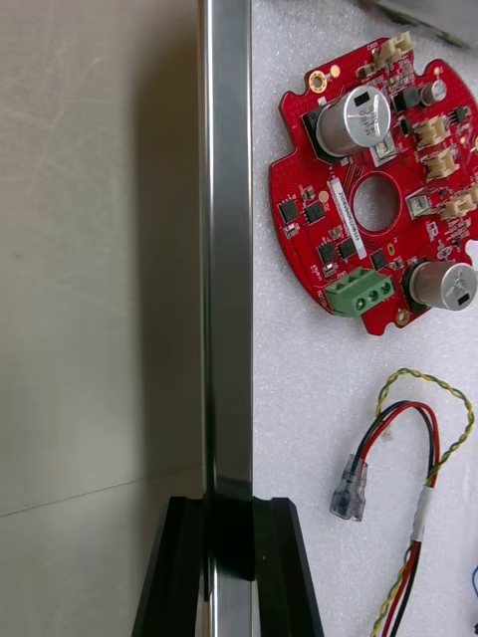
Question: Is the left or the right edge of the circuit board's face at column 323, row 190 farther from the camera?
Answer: the right edge

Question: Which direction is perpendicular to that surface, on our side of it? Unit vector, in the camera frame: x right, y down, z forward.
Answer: [0.35, 0.14, -0.92]

